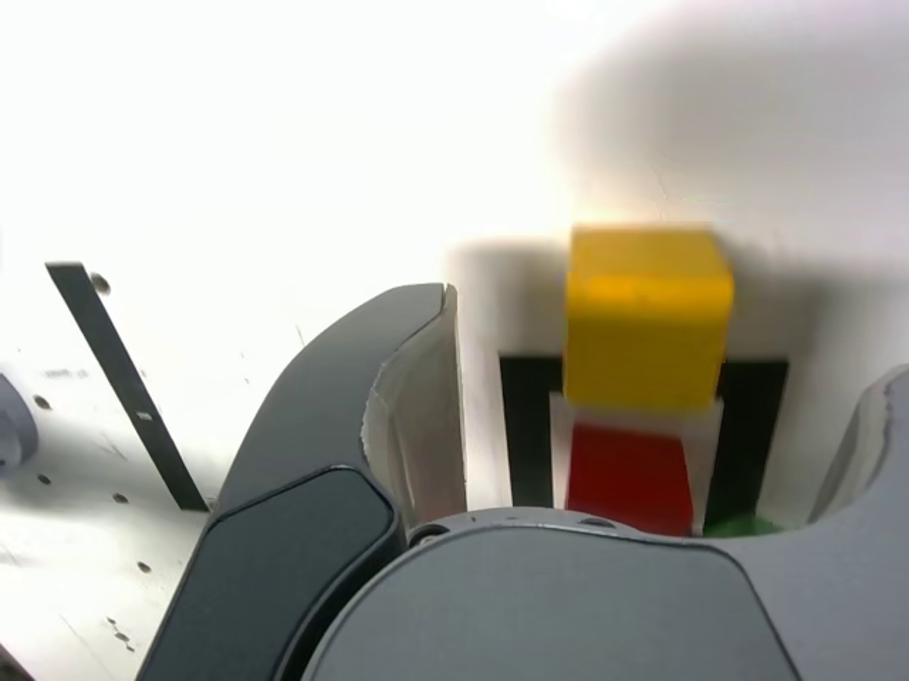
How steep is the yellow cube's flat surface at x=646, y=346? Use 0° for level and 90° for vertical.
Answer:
1°.
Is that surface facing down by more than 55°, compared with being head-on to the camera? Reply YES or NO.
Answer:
NO
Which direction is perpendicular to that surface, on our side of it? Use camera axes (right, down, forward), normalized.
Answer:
[-0.22, 0.50, -0.84]
